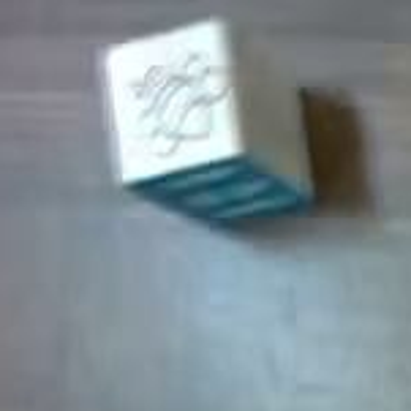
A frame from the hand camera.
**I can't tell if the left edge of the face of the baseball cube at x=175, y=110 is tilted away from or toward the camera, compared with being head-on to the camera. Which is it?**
Away from the camera

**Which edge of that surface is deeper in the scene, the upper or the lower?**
The upper edge

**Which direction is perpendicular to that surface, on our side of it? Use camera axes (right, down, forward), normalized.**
(-0.55, -0.30, -0.78)

